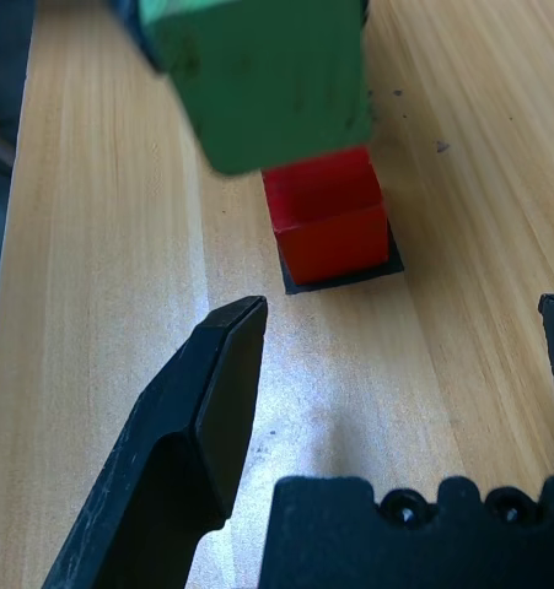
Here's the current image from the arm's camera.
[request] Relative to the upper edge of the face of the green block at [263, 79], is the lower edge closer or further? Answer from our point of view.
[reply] further
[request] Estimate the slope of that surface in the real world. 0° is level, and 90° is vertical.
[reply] 83°
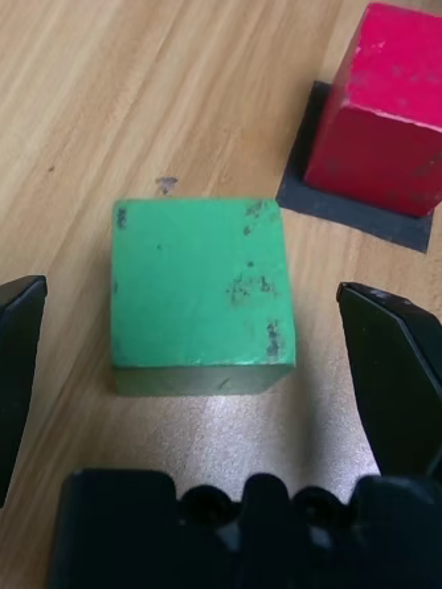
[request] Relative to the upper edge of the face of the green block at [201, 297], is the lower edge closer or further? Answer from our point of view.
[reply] closer
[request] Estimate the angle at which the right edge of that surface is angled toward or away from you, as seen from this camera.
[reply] 4° away
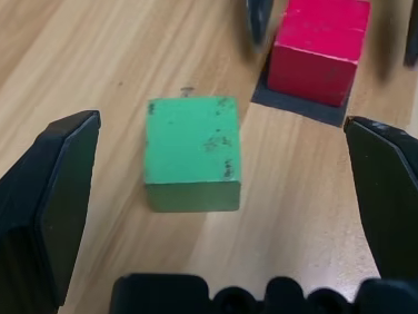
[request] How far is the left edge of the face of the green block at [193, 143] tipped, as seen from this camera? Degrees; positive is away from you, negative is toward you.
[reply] 5
